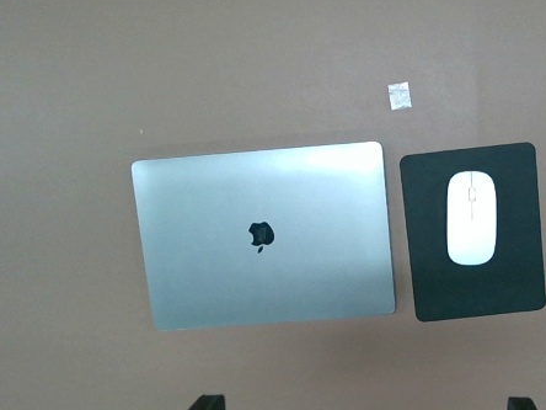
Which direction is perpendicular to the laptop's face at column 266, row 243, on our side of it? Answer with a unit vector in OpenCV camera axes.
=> (-0.27, 0.09, -0.96)
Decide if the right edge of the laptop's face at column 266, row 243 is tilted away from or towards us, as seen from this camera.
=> towards
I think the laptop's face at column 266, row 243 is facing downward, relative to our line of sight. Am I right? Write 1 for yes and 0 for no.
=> 1
